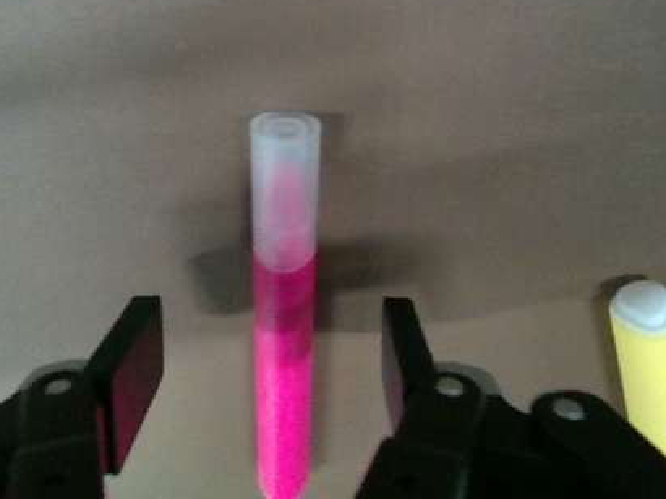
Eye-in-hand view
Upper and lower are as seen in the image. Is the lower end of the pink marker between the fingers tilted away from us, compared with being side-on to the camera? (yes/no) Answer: Yes
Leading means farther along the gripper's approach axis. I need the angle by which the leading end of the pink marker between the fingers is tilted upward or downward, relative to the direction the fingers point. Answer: 70° downward
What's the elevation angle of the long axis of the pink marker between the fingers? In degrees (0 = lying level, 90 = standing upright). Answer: 2°
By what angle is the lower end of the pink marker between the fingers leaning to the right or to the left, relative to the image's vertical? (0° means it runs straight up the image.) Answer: 1° to the left
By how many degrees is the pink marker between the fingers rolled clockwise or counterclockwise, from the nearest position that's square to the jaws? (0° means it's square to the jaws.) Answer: 3° clockwise
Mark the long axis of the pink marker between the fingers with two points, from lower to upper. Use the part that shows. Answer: (280, 498) and (286, 114)
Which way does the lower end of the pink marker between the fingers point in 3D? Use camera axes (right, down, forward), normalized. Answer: x=-0.05, y=0.80, z=0.60
